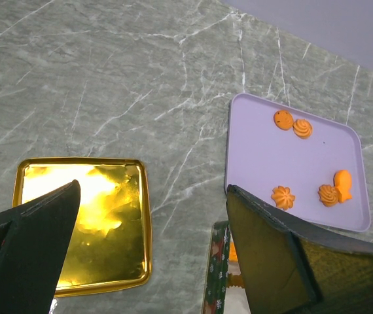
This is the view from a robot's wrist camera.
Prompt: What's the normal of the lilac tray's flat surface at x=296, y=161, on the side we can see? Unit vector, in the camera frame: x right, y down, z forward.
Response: [0.35, -0.31, -0.88]

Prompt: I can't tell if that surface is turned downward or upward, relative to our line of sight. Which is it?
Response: upward

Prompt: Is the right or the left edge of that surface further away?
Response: the right edge

